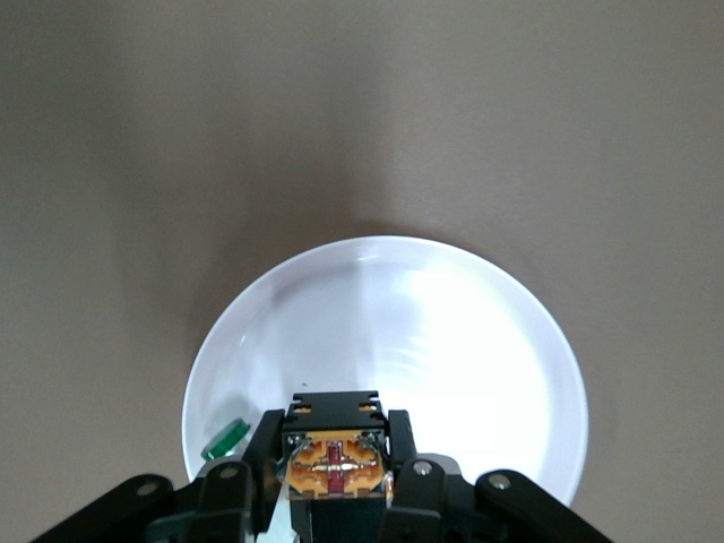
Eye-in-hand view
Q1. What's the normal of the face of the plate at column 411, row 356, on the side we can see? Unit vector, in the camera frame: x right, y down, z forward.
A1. x=-0.01, y=0.15, z=-0.99

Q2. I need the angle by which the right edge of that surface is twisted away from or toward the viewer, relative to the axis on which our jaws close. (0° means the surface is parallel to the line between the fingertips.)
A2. 1 degree toward

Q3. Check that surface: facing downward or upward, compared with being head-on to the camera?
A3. down

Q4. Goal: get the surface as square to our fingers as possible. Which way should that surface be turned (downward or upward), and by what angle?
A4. turn it 2 degrees up

